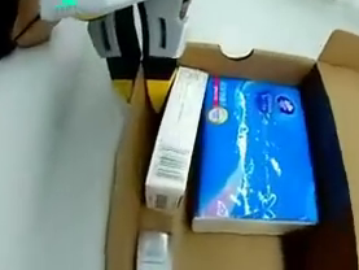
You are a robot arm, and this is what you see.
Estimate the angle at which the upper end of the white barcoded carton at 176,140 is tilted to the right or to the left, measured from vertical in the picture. 14 degrees right
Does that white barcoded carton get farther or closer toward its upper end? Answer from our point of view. Farther
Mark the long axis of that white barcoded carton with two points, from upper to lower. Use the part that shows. 195,70 and 159,211
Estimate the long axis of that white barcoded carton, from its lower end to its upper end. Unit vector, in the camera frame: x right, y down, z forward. (0.21, -0.82, 0.53)
